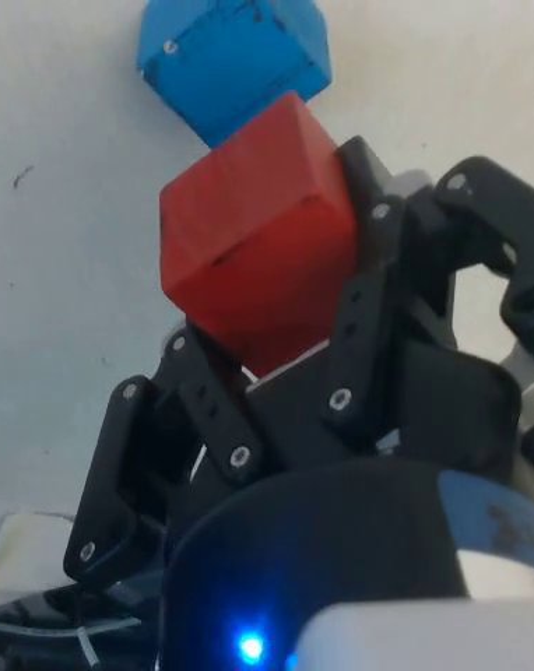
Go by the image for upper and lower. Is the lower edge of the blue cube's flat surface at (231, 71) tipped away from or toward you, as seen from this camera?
away
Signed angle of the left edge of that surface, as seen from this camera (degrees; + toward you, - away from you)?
0
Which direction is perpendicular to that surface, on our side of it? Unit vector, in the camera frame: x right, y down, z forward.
x=0.03, y=0.71, z=-0.71
